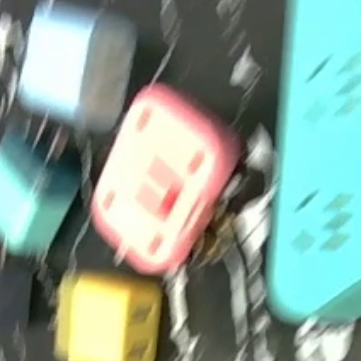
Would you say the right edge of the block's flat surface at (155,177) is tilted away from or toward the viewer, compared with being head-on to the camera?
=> toward
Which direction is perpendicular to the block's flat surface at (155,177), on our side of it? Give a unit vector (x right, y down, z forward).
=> [-0.65, -0.10, -0.76]
